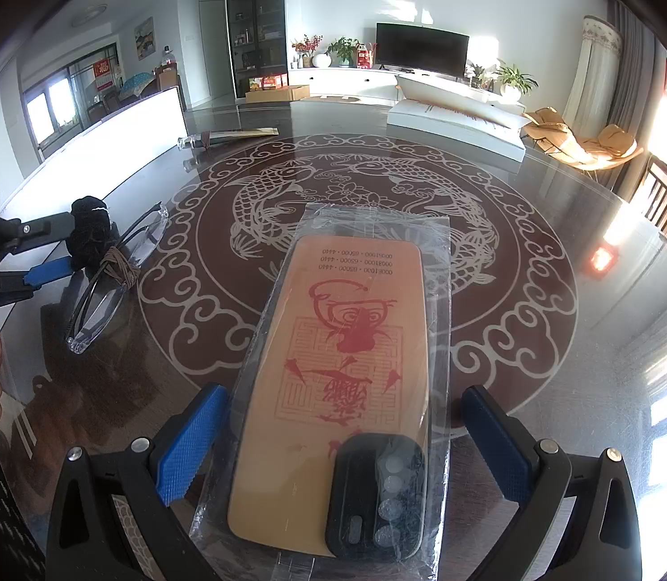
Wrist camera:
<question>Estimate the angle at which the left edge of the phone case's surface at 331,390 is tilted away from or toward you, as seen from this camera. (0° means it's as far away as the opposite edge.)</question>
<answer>Away by 1 deg</answer>
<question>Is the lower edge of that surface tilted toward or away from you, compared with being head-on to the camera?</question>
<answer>Toward</answer>
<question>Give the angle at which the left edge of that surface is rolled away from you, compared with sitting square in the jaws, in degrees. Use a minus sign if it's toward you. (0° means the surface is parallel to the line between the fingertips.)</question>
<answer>-1</answer>
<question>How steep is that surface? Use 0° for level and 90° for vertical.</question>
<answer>2 deg</answer>
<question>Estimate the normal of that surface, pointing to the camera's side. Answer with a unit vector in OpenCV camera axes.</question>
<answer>[-0.01, -0.66, -0.75]</answer>
